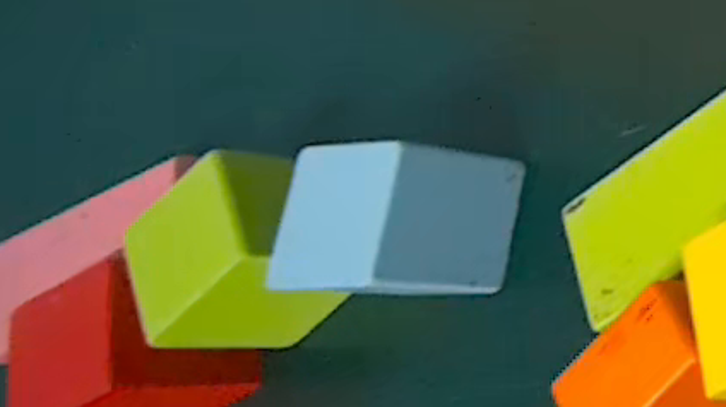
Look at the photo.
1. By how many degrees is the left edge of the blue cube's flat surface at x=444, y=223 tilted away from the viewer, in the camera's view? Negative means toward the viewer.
-36
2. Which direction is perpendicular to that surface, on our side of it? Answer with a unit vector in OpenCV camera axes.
x=0.56, y=0.02, z=-0.83
